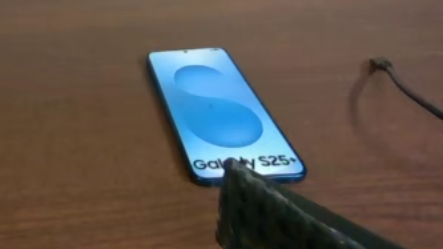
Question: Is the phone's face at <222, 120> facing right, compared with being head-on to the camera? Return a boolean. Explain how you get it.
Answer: Normal (right, down, forward): x=0.14, y=-0.75, z=-0.65
Result: True

